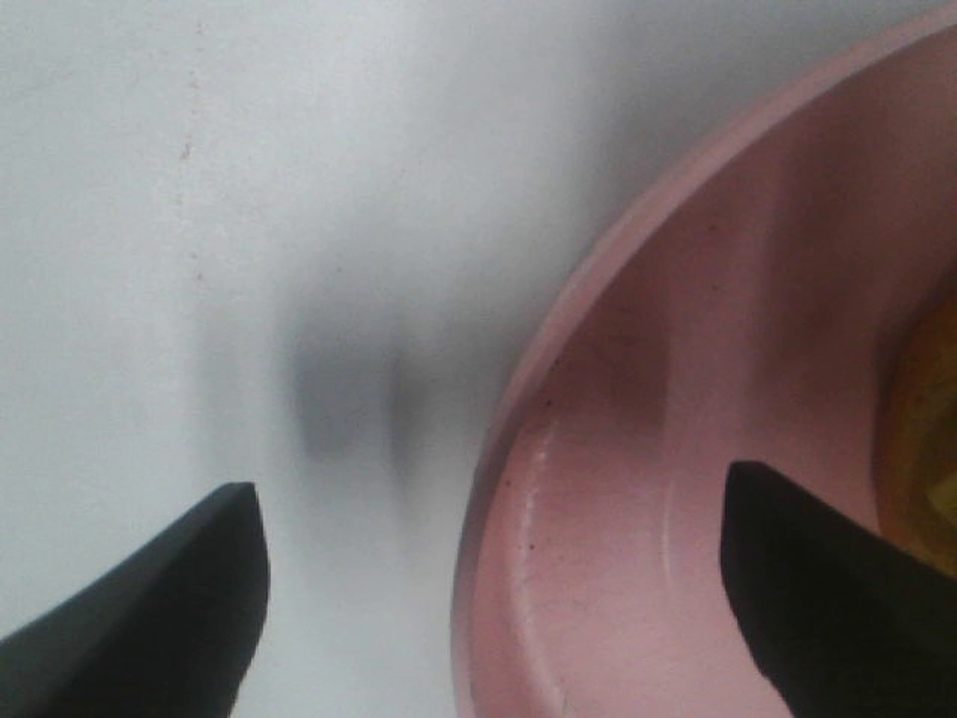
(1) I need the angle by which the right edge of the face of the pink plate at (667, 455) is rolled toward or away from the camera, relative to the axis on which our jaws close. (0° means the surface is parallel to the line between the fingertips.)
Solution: 4° away.
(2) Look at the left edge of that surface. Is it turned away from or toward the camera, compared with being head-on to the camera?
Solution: Toward.
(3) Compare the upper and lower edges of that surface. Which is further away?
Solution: Lower.
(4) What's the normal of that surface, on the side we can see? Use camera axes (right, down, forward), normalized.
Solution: [0.09, 0.31, -0.95]
